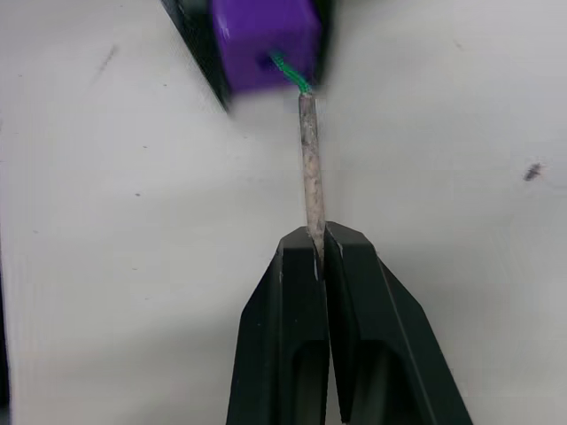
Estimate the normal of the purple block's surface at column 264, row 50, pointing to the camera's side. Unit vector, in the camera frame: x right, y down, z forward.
(0.21, 0.90, -0.37)

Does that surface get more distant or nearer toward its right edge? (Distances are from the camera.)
more distant

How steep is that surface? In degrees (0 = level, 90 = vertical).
88°

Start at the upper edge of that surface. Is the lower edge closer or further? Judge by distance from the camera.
further

